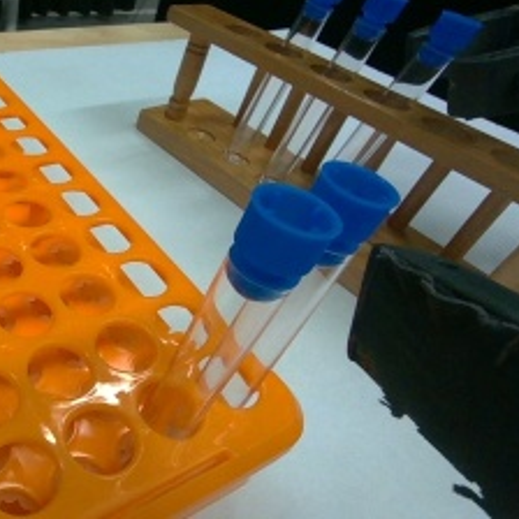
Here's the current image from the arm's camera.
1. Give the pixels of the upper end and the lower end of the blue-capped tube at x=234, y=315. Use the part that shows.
x=306, y=192 and x=163, y=435
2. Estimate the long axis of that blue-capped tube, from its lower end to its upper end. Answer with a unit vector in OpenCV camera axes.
(0.37, -0.68, -0.63)
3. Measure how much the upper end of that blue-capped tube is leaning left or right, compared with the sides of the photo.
Right by 31°.
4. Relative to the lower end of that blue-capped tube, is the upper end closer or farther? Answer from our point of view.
Closer.
